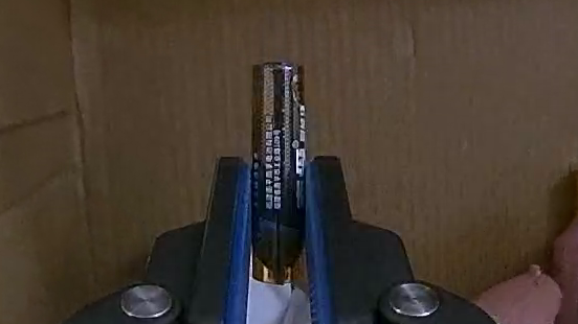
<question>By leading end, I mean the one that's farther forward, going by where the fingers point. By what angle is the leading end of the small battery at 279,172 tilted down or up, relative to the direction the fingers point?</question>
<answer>60 deg up</answer>
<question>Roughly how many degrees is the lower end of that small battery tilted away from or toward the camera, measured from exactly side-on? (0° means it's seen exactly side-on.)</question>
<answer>0 deg</answer>
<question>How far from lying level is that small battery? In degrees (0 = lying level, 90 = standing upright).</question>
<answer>13 deg</answer>
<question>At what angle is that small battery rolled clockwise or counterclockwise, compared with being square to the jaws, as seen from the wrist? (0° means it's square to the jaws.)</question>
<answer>1 deg clockwise</answer>
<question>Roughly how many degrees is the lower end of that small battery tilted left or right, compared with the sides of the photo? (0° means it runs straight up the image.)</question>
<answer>1 deg left</answer>
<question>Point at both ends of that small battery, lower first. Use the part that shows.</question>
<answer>277,282 and 281,62</answer>
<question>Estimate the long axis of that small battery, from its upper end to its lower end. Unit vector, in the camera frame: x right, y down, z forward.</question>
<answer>(-0.02, 1.00, -0.02)</answer>
